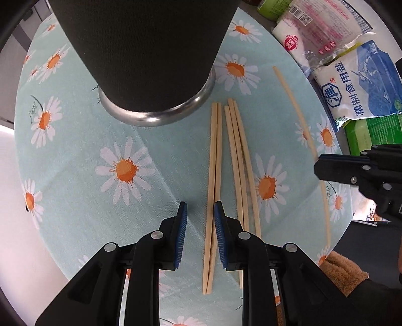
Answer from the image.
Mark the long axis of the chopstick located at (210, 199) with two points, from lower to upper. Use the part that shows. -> (204, 294) and (214, 102)
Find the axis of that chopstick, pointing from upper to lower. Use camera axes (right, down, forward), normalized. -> x=-0.05, y=0.99, z=-0.10
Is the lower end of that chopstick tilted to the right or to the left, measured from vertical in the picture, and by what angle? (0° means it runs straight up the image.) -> 3° left
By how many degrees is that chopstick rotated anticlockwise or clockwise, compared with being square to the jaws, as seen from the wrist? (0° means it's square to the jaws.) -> 3° clockwise
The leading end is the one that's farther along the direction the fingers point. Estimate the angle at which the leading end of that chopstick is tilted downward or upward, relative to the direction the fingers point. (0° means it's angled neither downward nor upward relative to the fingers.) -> 70° up
